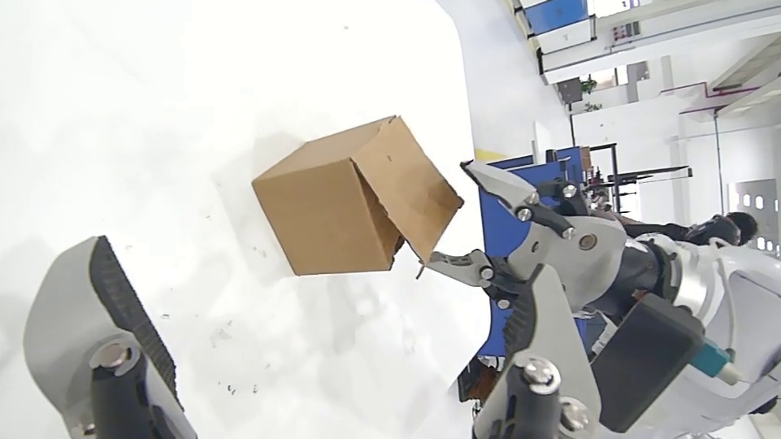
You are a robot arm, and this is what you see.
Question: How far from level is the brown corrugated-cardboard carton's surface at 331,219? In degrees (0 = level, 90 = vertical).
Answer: 87°

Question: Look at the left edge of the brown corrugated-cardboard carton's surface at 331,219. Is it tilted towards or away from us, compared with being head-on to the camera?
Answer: away

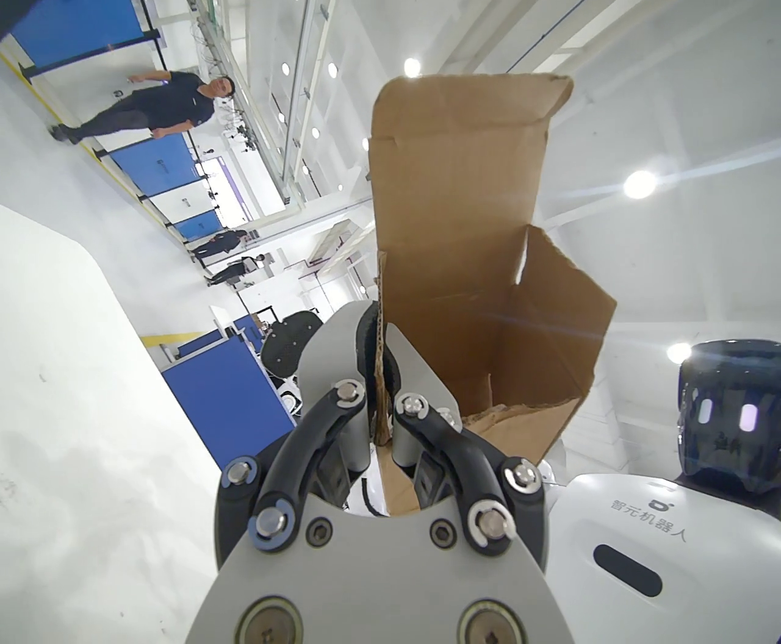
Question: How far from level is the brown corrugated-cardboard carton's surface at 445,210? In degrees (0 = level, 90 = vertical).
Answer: 67°

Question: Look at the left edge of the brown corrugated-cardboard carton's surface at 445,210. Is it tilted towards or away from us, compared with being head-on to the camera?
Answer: towards

